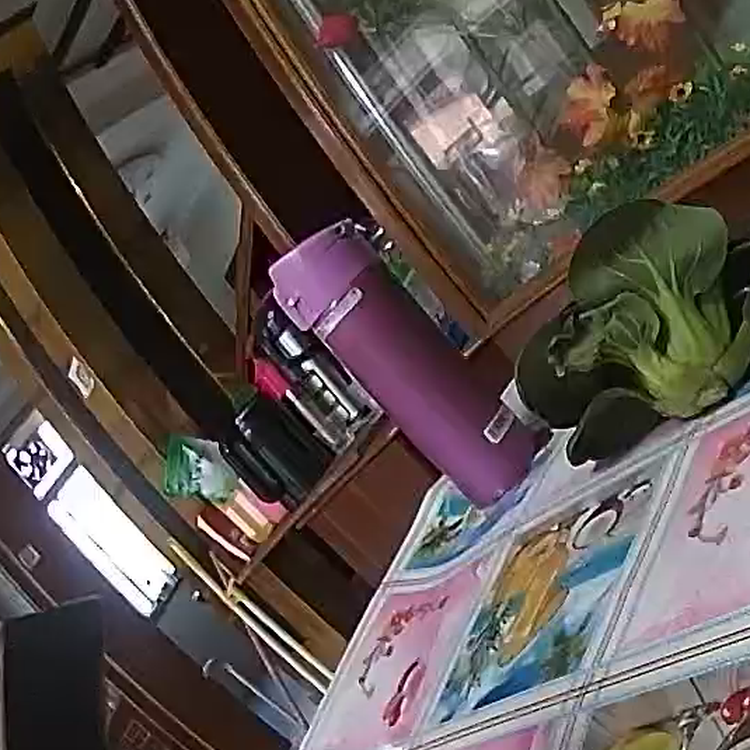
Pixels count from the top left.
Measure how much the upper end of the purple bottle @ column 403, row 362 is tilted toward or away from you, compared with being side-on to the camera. Toward by 3°
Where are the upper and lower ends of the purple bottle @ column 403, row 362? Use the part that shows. column 300, row 236 and column 514, row 485
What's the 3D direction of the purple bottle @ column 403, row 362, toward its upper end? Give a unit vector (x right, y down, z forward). x=-0.70, y=-0.71, z=-0.04
